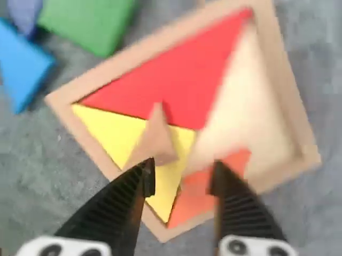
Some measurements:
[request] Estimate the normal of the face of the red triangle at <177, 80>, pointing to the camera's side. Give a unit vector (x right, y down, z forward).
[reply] x=0.13, y=0.36, z=-0.92
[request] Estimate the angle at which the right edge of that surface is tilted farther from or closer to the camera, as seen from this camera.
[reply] farther by 9°
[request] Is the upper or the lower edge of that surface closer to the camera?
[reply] upper
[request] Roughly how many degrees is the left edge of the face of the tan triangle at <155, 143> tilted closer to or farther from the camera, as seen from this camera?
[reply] farther by 5°
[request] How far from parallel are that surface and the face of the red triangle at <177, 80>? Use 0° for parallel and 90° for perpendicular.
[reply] 8°
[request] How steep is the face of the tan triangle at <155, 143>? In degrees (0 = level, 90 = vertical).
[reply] 8°
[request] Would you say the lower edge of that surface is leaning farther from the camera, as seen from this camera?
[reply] yep
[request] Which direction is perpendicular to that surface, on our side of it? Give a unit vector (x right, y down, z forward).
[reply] x=-0.01, y=0.36, z=-0.93
